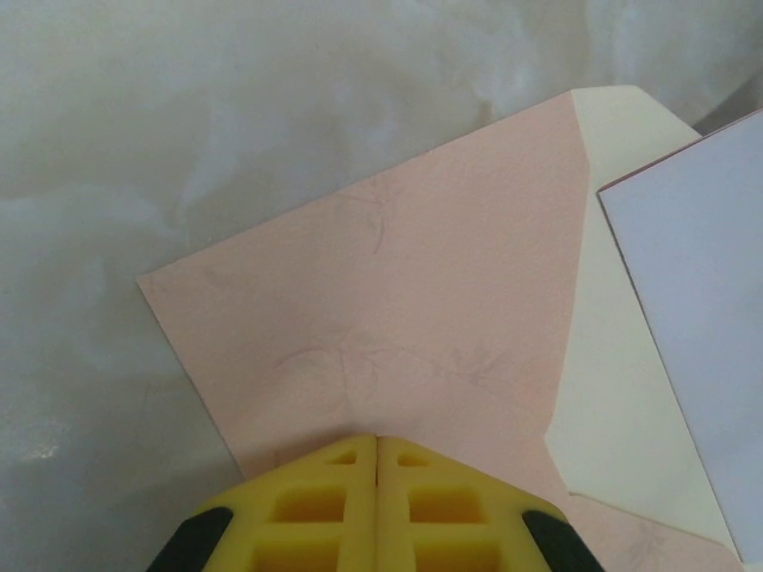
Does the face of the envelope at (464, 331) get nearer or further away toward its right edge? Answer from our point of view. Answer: further away
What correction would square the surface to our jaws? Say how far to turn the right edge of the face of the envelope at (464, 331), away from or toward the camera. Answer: turn it 23 deg toward the camera
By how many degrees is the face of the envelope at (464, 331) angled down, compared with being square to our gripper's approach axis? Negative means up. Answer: -28
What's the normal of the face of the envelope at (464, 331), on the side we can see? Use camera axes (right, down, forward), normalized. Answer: [0.41, -0.04, -0.91]
